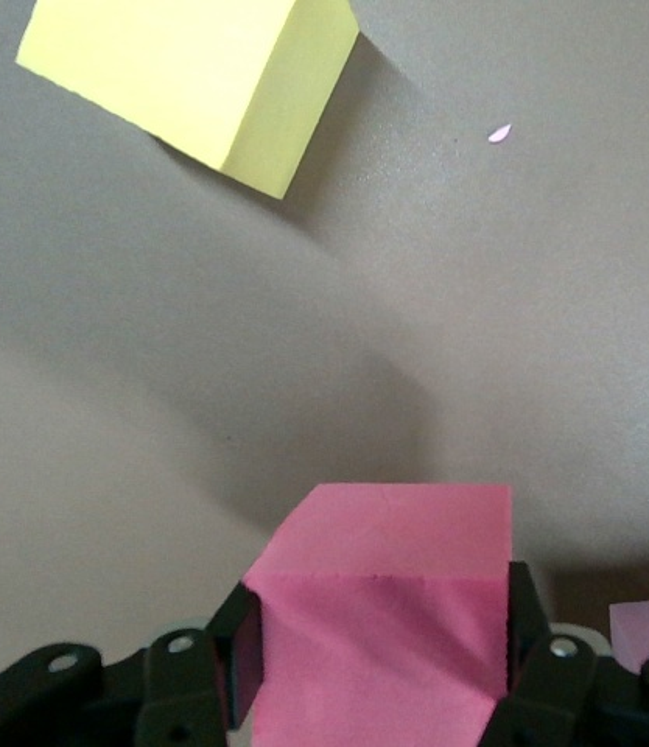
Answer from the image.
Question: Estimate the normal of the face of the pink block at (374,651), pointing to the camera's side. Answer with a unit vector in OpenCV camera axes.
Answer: x=-0.27, y=0.07, z=-0.96

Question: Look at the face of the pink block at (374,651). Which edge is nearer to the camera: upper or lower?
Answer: The upper edge

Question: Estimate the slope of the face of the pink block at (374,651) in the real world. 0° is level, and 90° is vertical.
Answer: 7 degrees

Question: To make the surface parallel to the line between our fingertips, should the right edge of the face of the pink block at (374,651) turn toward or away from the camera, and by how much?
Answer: Turn it 6 degrees away from the camera

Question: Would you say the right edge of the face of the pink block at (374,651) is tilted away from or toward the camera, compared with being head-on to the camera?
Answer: Toward the camera

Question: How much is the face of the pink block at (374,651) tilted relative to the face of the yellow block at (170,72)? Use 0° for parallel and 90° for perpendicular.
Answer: 7 degrees

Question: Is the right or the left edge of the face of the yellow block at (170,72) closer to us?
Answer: The right edge

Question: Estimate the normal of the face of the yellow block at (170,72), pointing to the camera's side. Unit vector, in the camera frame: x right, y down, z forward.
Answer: x=-0.23, y=0.18, z=-0.96

